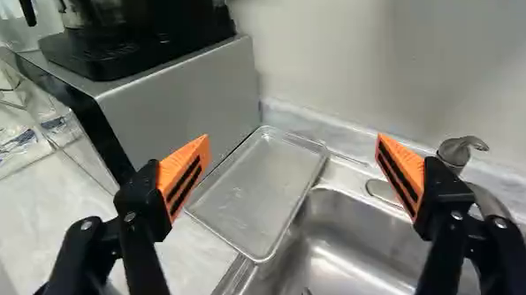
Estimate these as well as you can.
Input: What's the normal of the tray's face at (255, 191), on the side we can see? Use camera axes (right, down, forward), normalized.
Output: (-0.08, -0.71, -0.70)
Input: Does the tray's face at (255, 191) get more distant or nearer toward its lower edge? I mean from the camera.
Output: nearer
